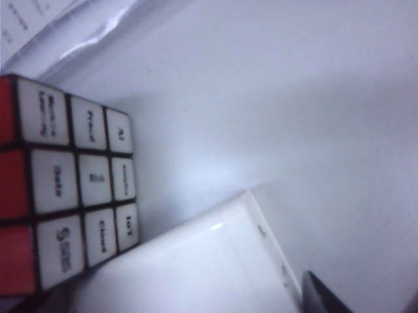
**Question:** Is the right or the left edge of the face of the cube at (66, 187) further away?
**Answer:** The right edge.

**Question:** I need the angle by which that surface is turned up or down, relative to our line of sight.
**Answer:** Up by 8°.

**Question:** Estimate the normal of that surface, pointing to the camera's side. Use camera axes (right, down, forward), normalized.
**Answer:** (0.96, -0.13, -0.24)

